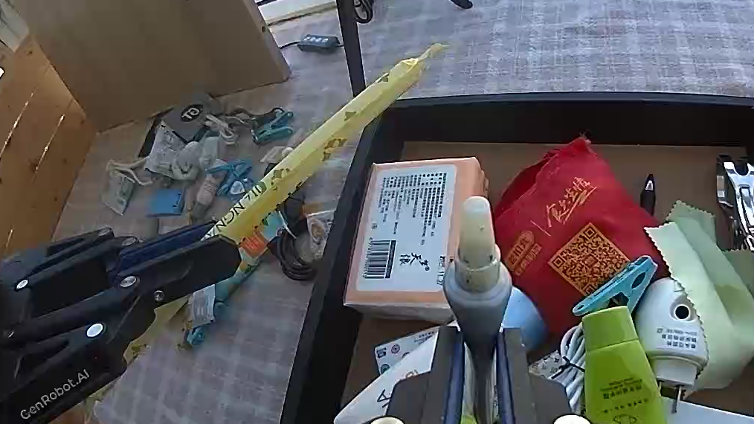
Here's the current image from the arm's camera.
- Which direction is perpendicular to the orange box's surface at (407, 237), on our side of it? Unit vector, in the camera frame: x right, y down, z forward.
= (-0.45, -0.45, -0.77)
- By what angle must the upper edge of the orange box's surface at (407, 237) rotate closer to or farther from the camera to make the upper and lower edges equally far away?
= Turn it 26 deg closer to the camera.
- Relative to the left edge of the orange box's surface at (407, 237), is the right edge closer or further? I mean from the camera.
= Closer.
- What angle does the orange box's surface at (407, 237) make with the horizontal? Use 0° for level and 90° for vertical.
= 0 deg.
